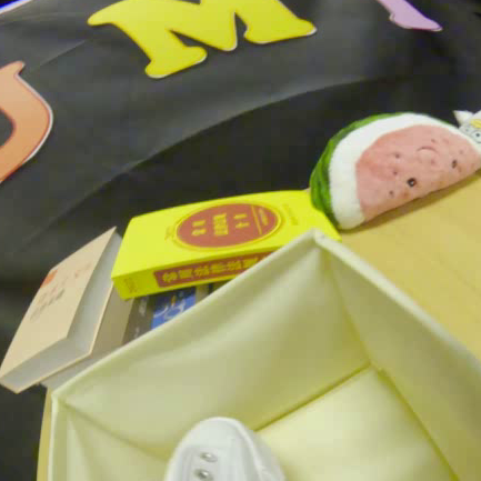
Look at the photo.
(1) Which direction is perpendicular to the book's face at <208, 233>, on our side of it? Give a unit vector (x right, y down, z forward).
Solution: (-0.13, -0.82, -0.56)
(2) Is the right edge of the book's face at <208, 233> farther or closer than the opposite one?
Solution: Closer
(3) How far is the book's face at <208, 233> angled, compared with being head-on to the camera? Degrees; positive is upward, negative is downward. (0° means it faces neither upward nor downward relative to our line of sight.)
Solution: 57
